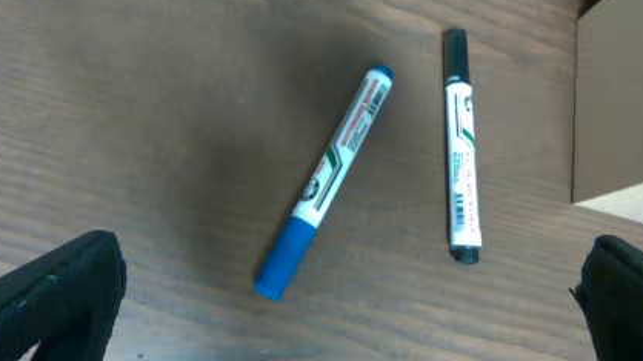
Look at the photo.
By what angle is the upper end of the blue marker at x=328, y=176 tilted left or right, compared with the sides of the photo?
28° right

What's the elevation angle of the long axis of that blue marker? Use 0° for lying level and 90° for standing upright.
1°

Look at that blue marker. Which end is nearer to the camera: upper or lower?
Lower

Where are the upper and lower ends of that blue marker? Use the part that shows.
x=386, y=66 and x=265, y=296

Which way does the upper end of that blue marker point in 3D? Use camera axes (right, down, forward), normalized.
(0.46, -0.86, 0.23)

